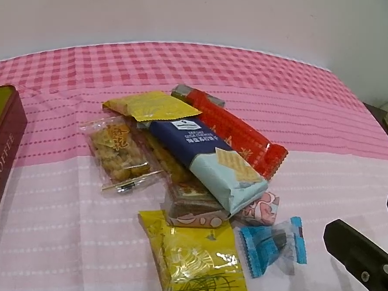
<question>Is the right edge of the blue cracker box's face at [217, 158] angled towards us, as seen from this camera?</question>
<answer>no</answer>
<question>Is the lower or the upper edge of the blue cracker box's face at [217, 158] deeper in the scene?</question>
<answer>the upper edge</answer>
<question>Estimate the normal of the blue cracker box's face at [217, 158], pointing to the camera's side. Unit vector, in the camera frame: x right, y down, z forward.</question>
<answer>(0.33, -0.83, -0.46)</answer>
